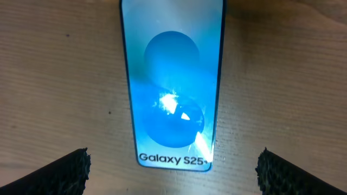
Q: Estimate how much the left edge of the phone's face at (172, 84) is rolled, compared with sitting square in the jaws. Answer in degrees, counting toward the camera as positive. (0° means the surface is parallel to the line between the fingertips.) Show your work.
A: Normal (right, down, forward): [-0.11, 0.36, -0.93]
Line between the fingertips: [1.00, 0.01, -0.01]
Result: -5
